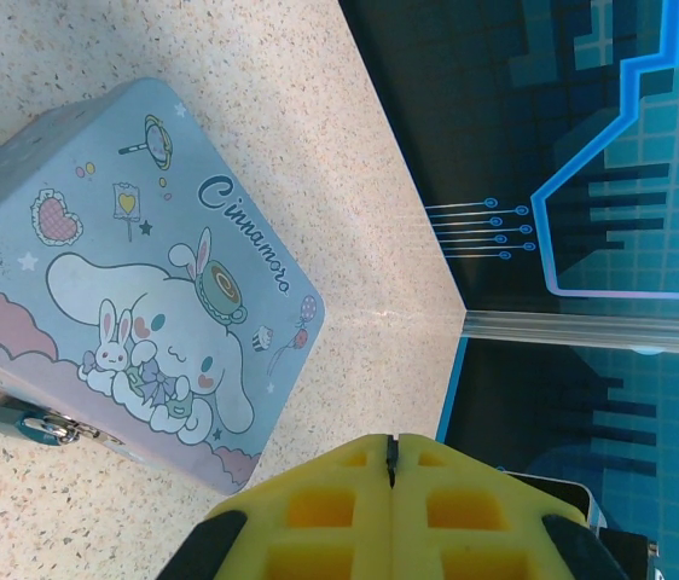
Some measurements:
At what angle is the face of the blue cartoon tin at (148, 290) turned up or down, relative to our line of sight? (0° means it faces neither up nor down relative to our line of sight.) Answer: down by 2°
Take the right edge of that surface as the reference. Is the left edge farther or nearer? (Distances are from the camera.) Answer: nearer
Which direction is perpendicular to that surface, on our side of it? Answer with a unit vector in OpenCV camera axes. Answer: (0.83, 0.03, -0.55)
